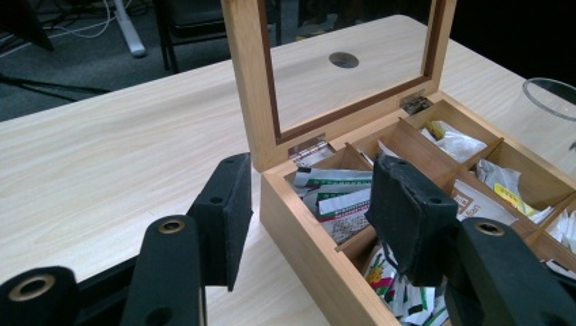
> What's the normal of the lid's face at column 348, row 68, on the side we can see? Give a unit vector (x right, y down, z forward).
x=0.53, y=0.34, z=-0.78
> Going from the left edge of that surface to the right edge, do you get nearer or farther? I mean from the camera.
Farther.
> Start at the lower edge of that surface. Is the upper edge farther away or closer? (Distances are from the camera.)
Closer.
